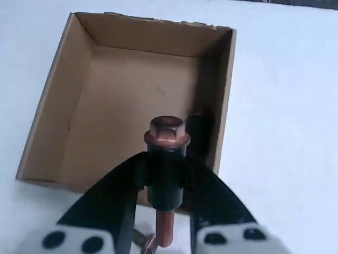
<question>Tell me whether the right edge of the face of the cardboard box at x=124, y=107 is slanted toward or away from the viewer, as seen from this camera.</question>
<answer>toward</answer>
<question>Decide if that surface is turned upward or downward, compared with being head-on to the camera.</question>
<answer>up</answer>
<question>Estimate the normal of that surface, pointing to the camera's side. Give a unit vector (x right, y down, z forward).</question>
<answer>x=-0.10, y=-0.27, z=-0.96</answer>
